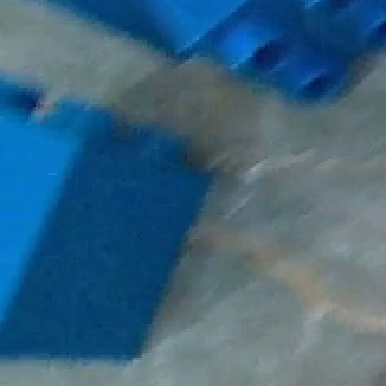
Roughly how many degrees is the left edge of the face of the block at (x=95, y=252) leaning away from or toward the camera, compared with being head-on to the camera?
Toward the camera by 43 degrees.
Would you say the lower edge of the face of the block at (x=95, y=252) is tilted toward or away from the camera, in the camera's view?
Away from the camera.
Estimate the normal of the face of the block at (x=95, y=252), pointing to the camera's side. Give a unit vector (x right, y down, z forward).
[0.69, 0.29, -0.66]
